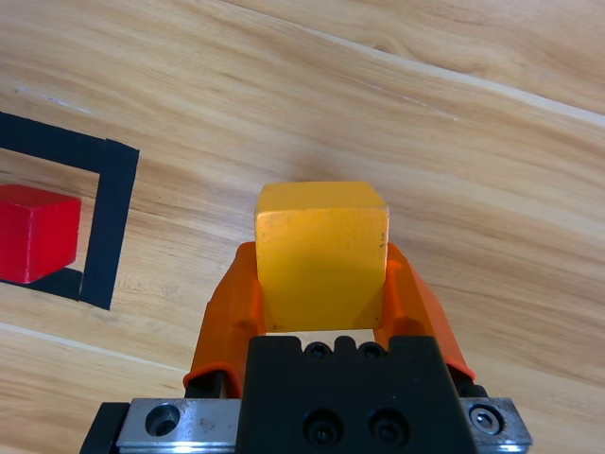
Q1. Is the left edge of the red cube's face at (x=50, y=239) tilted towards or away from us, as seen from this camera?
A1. Towards us.

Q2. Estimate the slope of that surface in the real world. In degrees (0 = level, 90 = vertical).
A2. 88°.

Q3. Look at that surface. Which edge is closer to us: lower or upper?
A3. The upper edge.

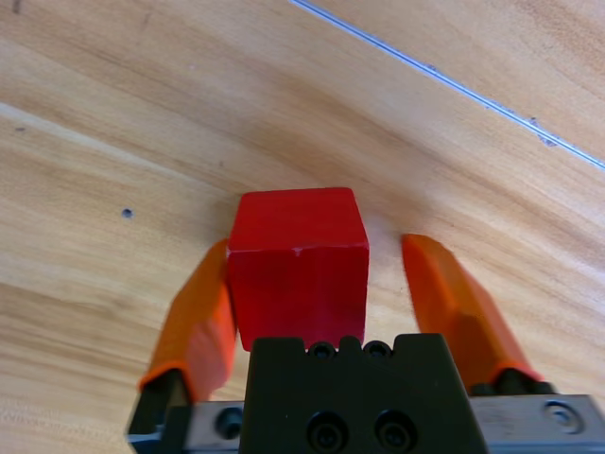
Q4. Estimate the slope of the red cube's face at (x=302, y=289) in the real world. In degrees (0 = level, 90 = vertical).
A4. 2°.

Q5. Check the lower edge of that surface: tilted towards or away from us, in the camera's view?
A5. Away from us.

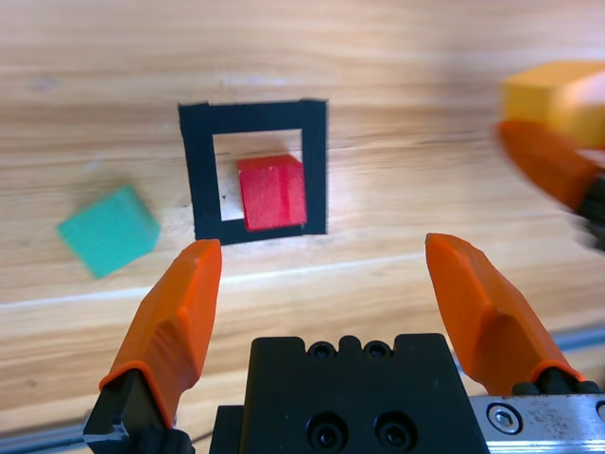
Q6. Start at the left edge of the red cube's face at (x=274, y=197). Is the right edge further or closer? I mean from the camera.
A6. Further.

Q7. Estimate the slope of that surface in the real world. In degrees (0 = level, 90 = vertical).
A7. 2°.

